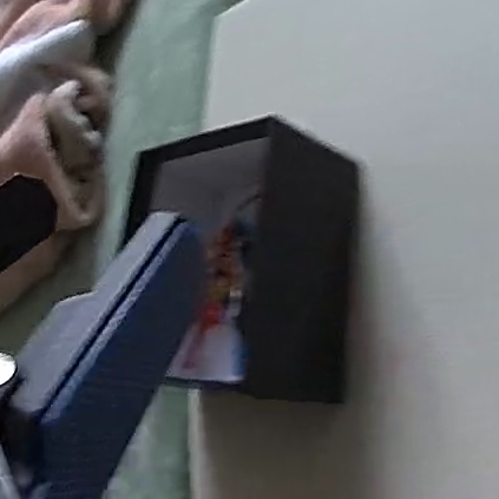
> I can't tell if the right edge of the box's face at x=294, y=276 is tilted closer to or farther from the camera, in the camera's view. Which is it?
Farther from the camera.
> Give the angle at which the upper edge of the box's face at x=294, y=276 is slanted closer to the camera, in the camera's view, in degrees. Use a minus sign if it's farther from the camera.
-5
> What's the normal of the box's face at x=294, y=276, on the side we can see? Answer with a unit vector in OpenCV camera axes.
x=0.67, y=-0.07, z=-0.74
